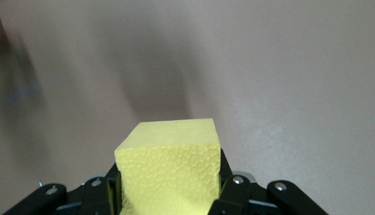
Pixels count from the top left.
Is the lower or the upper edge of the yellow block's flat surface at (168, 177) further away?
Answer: lower
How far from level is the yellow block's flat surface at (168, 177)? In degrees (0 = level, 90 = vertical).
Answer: 4°
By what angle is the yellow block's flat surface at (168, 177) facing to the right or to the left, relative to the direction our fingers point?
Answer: 3° left
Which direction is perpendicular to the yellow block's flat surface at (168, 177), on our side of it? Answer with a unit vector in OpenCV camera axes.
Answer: (-0.05, 0.13, -0.99)
